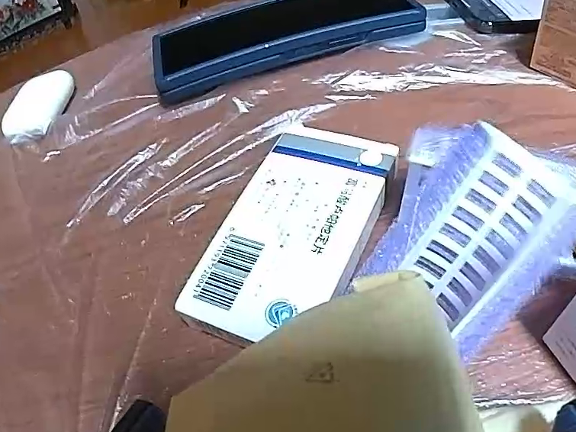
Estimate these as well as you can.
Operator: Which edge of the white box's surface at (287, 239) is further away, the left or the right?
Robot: Left.
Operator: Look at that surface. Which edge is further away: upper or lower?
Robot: Upper.
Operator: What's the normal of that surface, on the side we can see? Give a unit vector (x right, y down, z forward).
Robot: x=-0.16, y=-0.60, z=-0.78
